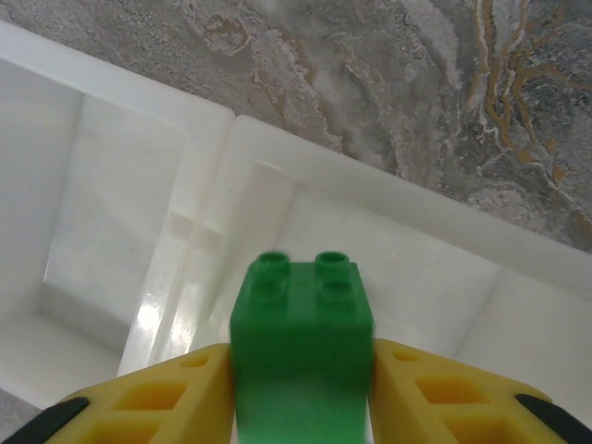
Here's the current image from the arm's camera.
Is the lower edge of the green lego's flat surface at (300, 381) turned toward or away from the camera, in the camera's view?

Away from the camera.

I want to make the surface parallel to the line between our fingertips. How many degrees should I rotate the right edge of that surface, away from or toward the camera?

Turn it away from the camera by 1 deg.

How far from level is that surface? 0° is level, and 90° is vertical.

12 deg.

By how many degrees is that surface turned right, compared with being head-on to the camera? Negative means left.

-1

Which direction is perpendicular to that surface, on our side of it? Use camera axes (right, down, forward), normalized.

x=-0.02, y=0.27, z=-0.96

